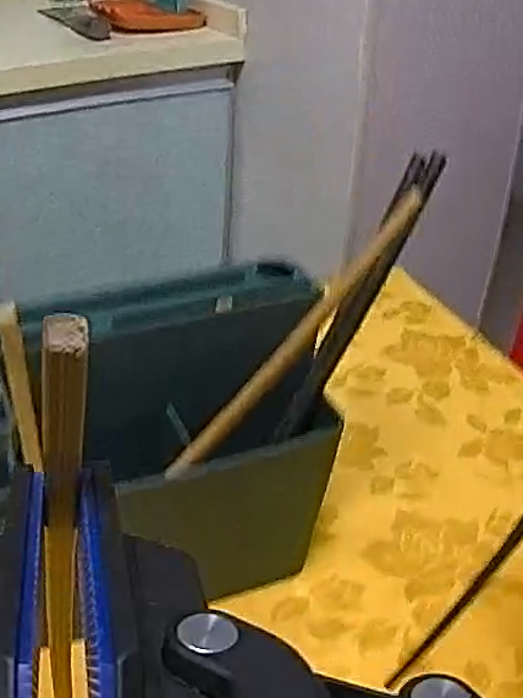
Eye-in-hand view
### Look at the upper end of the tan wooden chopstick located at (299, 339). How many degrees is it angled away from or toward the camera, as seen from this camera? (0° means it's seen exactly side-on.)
Toward by 15°.

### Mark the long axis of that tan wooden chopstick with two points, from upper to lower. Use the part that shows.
(421, 191) and (170, 481)

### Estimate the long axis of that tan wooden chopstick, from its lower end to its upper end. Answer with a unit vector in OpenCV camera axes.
(0.63, -0.72, -0.29)

